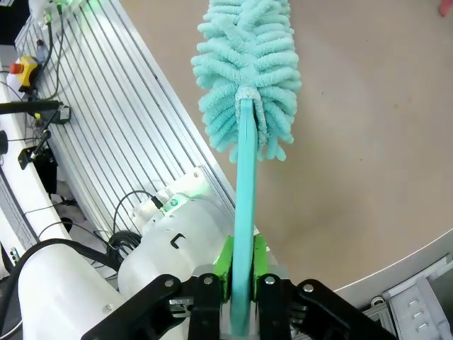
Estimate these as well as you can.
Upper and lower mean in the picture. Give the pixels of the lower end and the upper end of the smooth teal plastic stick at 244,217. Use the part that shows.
237,336 and 249,99
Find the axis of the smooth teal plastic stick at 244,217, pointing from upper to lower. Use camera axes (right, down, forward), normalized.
[-0.05, 0.98, -0.18]
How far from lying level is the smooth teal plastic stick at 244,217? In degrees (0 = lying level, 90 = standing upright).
24°
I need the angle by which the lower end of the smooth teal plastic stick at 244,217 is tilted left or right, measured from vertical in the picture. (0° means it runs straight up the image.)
3° left
